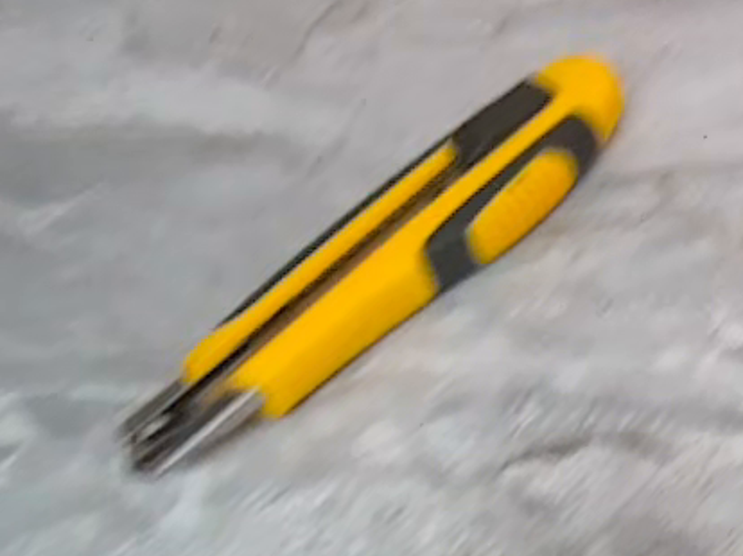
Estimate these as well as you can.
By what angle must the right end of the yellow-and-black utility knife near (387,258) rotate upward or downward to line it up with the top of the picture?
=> turn it 39° downward
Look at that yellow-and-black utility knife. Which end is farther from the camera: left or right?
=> the right end
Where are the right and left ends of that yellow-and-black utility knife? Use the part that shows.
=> (616,75) and (131,464)
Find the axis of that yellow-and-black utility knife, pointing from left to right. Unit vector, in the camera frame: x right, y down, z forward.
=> (0.76, -0.64, 0.15)
